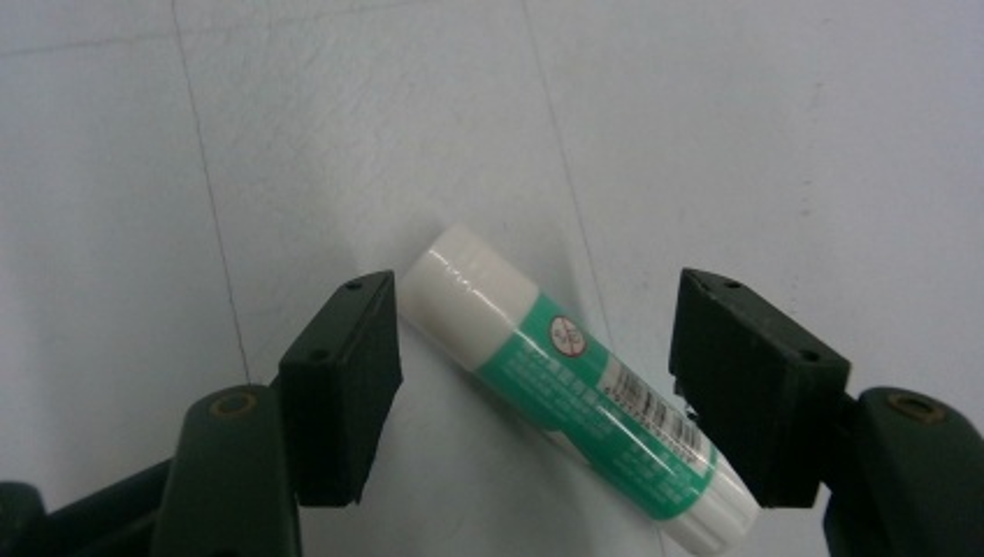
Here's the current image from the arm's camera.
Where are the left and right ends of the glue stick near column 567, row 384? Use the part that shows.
column 420, row 258 and column 743, row 535
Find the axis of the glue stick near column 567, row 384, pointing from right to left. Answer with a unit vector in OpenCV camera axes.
[-0.76, -0.65, -0.01]
